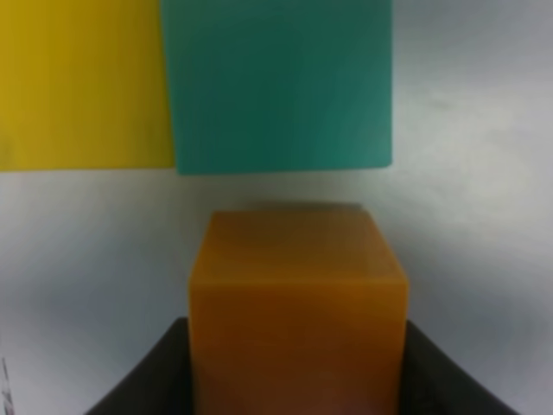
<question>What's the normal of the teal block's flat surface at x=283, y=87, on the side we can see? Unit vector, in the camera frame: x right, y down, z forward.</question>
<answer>x=-0.10, y=0.20, z=-0.97</answer>
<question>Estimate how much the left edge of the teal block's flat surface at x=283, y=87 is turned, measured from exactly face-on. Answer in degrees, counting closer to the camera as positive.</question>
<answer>-5</answer>
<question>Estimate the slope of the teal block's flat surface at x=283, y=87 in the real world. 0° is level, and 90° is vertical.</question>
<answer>4 degrees</answer>
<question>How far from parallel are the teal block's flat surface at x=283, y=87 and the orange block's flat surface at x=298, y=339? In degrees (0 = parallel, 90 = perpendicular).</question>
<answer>9 degrees</answer>
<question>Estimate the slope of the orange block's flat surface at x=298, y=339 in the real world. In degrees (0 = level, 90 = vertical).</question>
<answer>8 degrees</answer>
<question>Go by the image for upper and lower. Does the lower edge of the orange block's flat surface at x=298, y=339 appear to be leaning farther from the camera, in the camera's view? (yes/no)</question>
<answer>Yes</answer>
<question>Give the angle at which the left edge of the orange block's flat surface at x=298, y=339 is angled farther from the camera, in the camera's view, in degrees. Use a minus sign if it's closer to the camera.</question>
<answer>-5</answer>
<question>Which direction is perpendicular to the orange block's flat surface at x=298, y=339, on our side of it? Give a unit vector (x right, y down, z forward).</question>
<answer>x=0.04, y=0.27, z=-0.96</answer>
